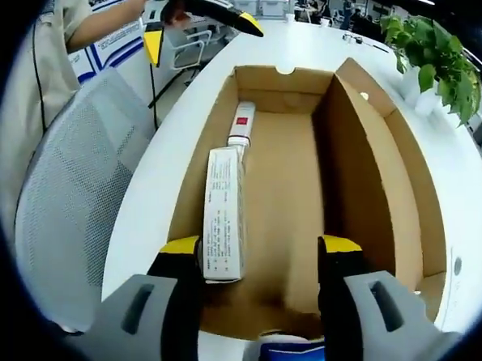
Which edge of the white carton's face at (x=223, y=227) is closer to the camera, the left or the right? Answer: right
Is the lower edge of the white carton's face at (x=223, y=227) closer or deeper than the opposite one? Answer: closer
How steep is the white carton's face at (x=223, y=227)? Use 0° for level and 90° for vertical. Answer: 2 degrees
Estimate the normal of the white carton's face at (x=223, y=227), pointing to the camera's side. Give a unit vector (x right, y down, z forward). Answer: (-0.08, -0.50, -0.86)
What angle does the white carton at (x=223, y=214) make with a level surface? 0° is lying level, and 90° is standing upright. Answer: 1 degree
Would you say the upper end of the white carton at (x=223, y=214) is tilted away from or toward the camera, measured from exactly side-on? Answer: away
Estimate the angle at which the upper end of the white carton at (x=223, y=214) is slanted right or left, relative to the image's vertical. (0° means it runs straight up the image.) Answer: 1 degree right
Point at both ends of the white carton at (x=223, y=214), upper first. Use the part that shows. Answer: (x=226, y=146) and (x=223, y=282)
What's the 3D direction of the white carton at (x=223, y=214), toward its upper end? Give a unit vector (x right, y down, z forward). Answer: (0.00, -0.87, 0.50)
